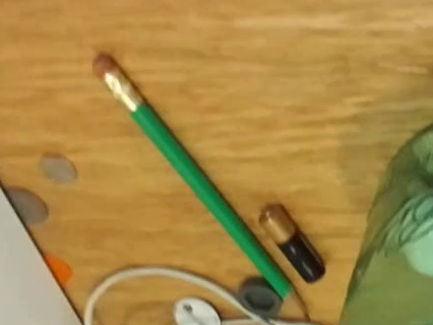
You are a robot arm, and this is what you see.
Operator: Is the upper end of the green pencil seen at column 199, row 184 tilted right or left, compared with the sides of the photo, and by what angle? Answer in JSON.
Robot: {"direction": "left", "degrees": 39}
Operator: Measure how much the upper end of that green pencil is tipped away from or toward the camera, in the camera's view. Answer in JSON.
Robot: {"direction": "toward", "degrees": 21}
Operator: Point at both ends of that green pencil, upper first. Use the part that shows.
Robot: column 96, row 56 and column 290, row 296
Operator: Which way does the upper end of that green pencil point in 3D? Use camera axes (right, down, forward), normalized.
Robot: (-0.56, -0.76, -0.33)
